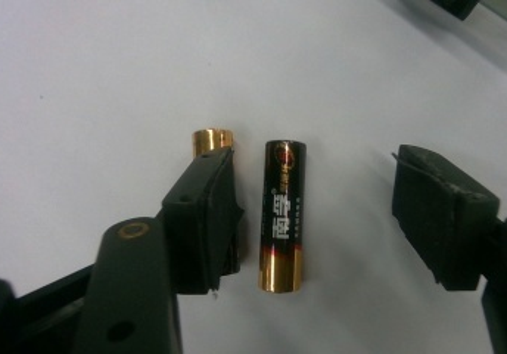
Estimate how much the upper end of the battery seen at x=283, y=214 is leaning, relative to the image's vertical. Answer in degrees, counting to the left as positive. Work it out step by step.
Ends: upper x=286, y=140; lower x=280, y=293
Result: -2

